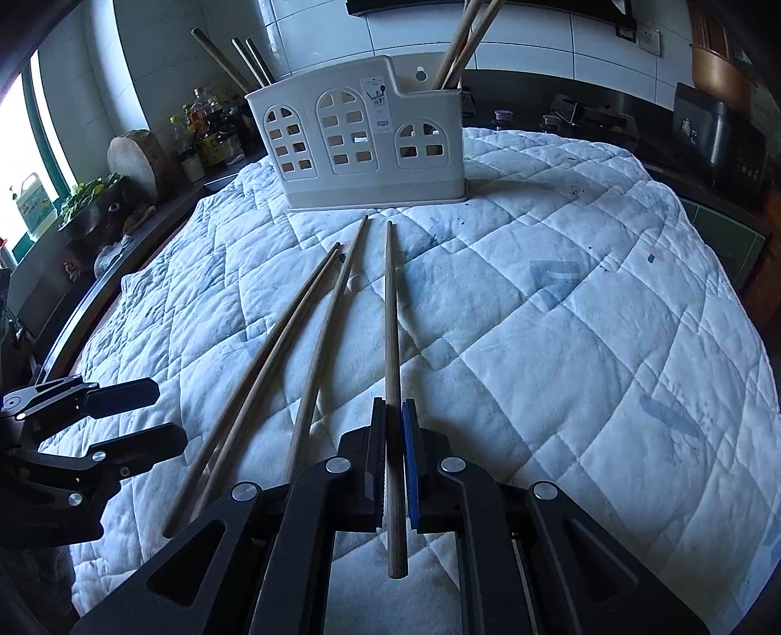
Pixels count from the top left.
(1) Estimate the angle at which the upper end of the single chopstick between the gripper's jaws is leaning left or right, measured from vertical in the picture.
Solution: 2° left.
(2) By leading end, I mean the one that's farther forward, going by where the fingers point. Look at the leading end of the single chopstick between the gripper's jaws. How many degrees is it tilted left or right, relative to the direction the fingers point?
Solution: 1° left.
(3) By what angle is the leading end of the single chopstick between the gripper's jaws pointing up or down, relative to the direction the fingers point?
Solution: 34° up.
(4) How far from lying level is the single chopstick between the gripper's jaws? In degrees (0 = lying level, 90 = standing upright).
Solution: 3°.
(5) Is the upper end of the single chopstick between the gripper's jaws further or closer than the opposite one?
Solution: Further.
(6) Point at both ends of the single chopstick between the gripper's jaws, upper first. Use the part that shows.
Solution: (387, 221) and (398, 579)
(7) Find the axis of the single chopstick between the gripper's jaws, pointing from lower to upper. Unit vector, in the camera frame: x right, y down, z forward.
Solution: [-0.02, -0.71, 0.70]
